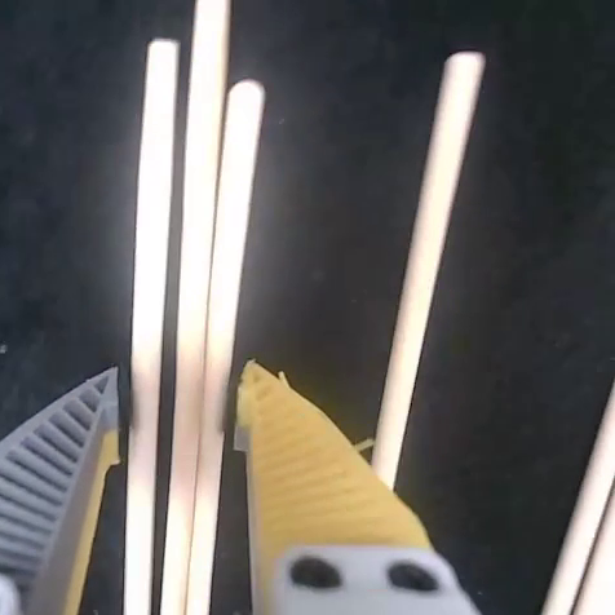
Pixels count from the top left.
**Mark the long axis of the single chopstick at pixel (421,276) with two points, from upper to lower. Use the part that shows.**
(466,52) and (381,484)

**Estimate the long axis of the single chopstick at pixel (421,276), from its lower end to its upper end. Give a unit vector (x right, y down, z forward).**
x=0.13, y=-0.95, z=-0.27

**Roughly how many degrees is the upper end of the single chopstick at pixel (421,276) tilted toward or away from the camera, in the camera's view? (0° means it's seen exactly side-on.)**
12° toward the camera

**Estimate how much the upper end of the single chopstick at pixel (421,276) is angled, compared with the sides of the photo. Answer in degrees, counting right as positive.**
11

